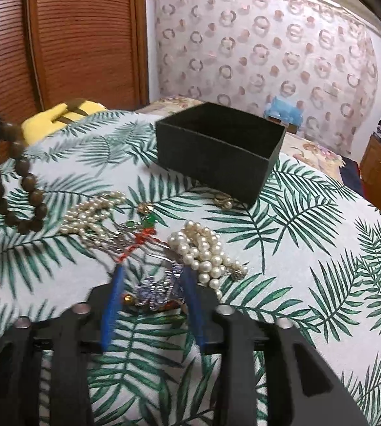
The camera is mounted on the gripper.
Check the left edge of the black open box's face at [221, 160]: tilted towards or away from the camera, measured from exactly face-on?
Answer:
Away
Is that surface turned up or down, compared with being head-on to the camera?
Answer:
Down
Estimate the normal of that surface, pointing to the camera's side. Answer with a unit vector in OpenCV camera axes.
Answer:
[-0.54, 0.58, -0.61]
